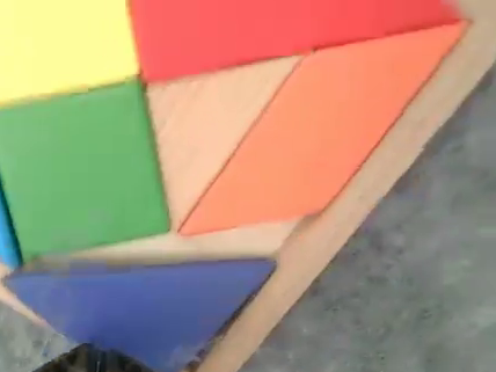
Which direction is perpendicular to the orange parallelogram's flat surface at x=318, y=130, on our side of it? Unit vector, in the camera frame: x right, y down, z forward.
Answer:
x=0.24, y=0.18, z=-0.95
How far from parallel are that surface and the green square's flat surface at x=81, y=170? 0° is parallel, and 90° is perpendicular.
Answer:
1 deg
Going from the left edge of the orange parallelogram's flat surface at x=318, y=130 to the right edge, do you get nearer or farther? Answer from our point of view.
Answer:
farther
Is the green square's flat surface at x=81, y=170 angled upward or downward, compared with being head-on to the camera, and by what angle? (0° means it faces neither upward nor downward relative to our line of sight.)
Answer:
downward by 10 deg
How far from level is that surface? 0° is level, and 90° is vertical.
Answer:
2 deg
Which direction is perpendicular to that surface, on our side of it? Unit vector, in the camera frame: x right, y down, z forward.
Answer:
x=0.23, y=0.21, z=-0.95
